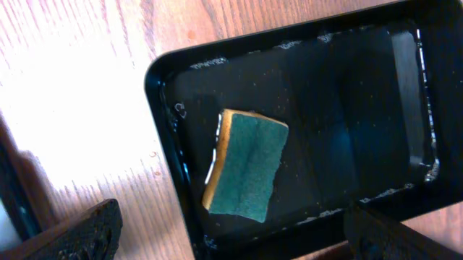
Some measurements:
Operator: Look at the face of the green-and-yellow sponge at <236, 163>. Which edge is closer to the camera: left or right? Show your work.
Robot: Normal (right, down, forward): [0.27, 0.17, -0.95]
Result: left
